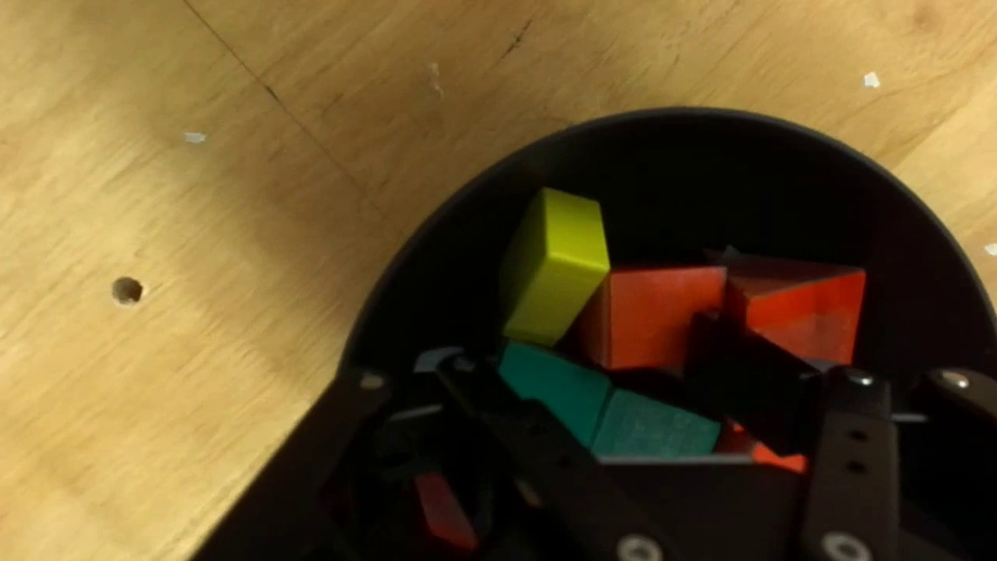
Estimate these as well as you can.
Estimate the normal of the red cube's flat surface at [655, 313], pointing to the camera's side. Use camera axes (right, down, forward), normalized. x=0.12, y=0.17, z=-0.98
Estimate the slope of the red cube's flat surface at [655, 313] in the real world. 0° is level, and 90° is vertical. 5°
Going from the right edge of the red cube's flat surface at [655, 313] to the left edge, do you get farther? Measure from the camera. No
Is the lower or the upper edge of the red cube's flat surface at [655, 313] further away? The lower edge
